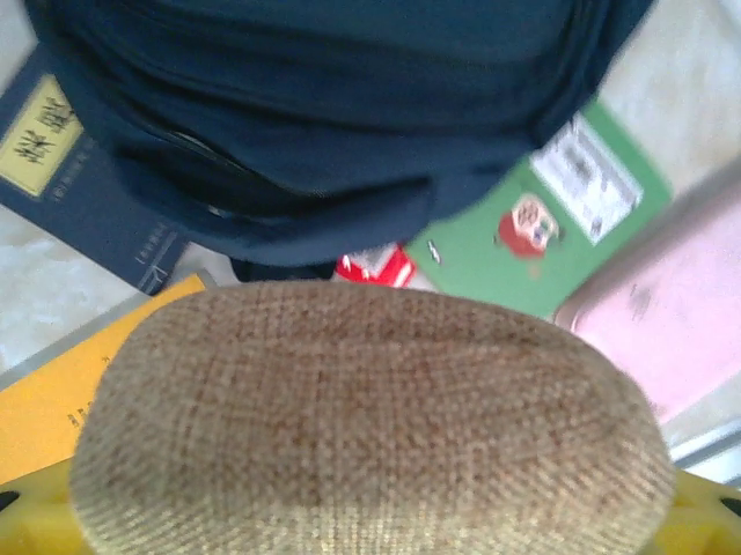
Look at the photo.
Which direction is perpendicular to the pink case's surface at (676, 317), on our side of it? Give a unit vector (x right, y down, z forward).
[0.03, 0.04, -1.00]

